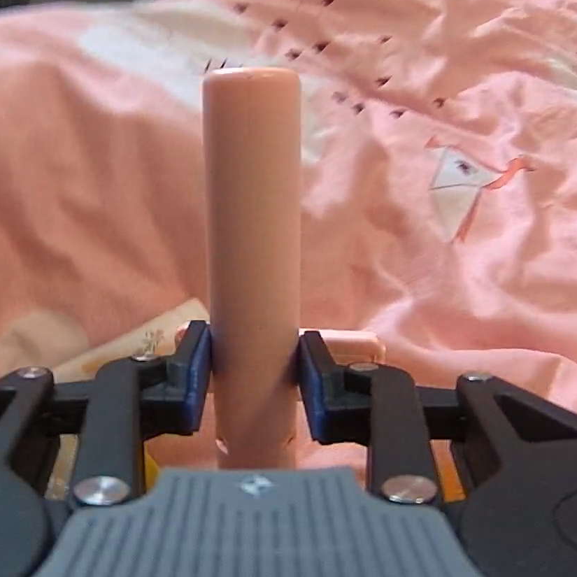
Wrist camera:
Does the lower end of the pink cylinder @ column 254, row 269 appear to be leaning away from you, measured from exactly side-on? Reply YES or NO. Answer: YES
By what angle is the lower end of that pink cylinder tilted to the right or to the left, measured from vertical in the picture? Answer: 0 degrees
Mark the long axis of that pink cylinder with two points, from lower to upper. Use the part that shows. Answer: column 256, row 469 and column 253, row 68
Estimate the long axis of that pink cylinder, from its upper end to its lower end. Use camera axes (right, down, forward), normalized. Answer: (-0.01, 0.94, 0.34)
